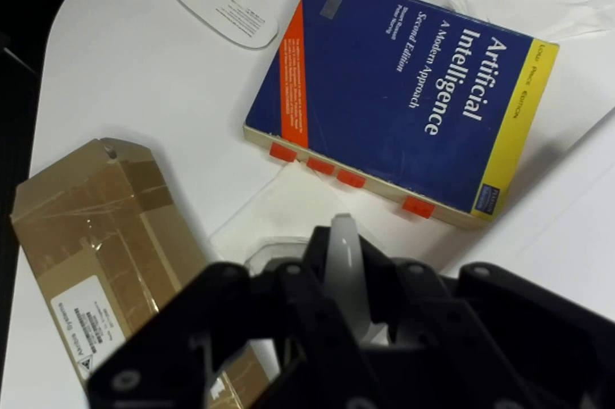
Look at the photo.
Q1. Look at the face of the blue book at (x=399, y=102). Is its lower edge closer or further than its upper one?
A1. closer

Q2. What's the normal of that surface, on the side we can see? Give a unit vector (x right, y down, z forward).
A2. x=0.06, y=-0.15, z=-0.99

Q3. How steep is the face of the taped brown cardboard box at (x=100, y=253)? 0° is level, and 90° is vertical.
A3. 8°

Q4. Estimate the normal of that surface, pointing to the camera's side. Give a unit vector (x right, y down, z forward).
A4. x=-0.04, y=-0.09, z=-0.99

